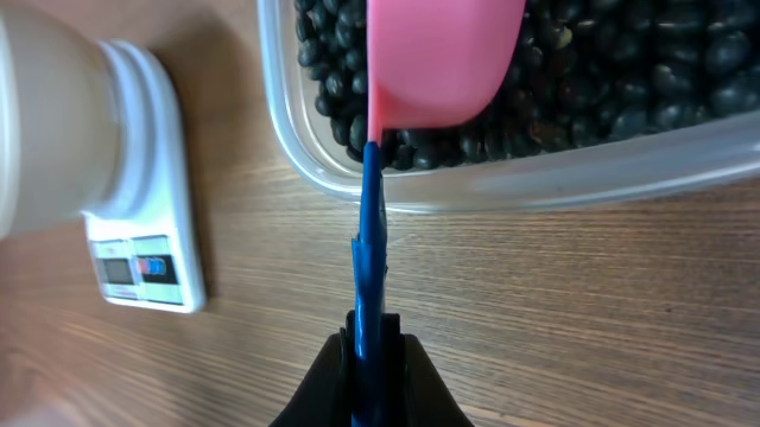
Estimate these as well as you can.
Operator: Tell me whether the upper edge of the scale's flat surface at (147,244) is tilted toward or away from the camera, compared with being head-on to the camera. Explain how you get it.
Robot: Normal (right, down, forward): (-0.53, 0.18, -0.83)
Result: Toward
